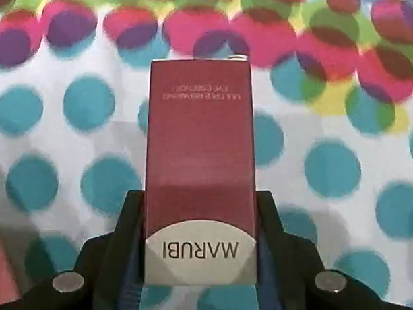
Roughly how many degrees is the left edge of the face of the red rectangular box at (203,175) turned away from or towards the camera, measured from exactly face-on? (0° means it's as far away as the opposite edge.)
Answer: away by 1 deg
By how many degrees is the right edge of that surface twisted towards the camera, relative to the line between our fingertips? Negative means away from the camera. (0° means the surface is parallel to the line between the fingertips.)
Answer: 3
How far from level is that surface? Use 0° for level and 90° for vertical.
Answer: 4 deg
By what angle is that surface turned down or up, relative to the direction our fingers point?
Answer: up by 37 deg
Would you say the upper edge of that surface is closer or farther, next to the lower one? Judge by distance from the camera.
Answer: farther
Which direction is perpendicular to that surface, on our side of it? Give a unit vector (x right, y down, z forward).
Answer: x=-0.02, y=-0.24, z=-0.97
